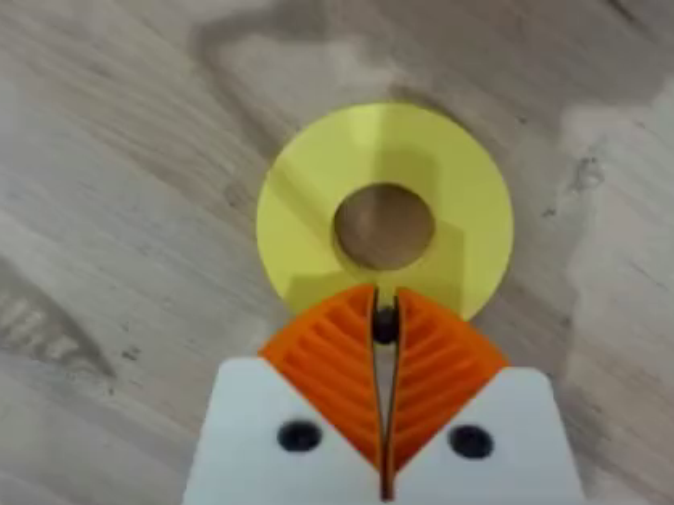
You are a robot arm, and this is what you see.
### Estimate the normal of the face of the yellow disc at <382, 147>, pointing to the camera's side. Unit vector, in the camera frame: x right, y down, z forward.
(-0.08, 0.31, -0.95)

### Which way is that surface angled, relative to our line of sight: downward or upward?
Down

